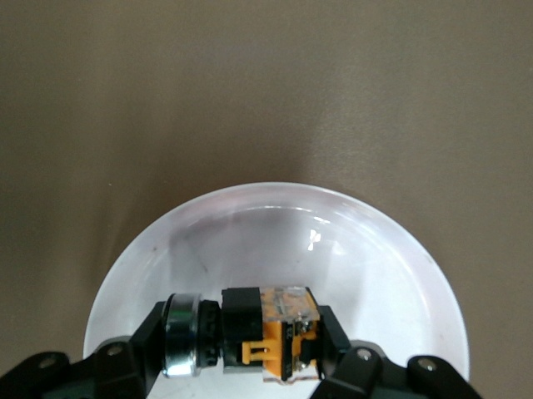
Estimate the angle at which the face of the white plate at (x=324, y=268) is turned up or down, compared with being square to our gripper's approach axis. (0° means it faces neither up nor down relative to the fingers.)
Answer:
3 degrees down
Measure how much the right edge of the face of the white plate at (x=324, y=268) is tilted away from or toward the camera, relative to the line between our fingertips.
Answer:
3 degrees toward the camera
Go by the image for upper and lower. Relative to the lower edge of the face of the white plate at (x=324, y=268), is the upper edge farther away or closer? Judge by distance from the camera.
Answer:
closer
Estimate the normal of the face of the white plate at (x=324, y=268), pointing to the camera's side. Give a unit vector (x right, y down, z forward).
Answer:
[-0.05, 0.16, -0.99]
